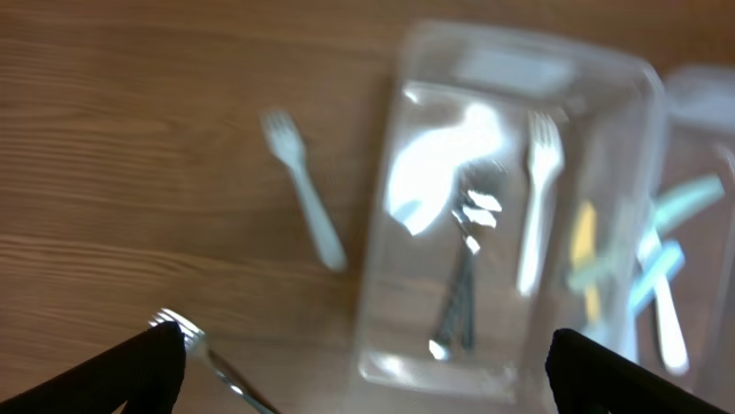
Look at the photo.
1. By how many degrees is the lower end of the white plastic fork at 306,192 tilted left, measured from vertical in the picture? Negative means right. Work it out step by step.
Ends: lower 338,271; upper 272,109
Result: -22
